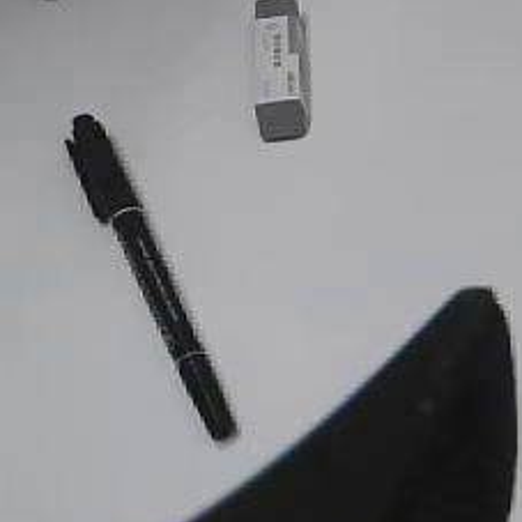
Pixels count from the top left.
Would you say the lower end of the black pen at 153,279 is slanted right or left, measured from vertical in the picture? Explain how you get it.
Ends: lower 228,438; upper 75,117
Result: Right.
